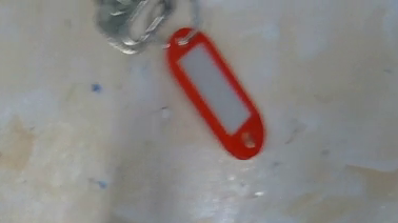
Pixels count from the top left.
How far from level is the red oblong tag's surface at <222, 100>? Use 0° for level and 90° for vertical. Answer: 37°.
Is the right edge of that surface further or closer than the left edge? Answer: Further.
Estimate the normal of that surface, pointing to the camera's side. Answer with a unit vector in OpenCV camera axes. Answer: [0.56, -0.34, -0.76]
